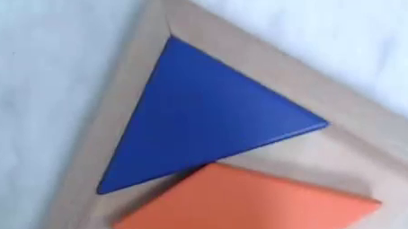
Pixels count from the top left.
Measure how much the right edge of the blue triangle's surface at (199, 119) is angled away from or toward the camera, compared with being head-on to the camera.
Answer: Toward the camera by 6°.
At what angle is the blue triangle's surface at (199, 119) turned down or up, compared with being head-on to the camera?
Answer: Up by 1°.
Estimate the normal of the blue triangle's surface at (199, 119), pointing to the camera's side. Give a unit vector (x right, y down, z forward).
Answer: [-0.09, -0.03, -1.00]
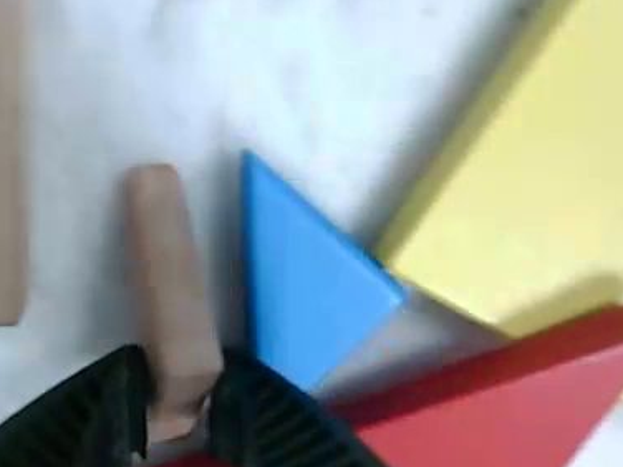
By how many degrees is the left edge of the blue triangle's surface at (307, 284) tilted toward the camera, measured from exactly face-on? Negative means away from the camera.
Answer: 6
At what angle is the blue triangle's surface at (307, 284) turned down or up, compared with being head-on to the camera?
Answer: Down by 16°.
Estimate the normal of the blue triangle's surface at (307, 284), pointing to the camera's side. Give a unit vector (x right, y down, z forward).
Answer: [0.11, 0.22, -0.97]
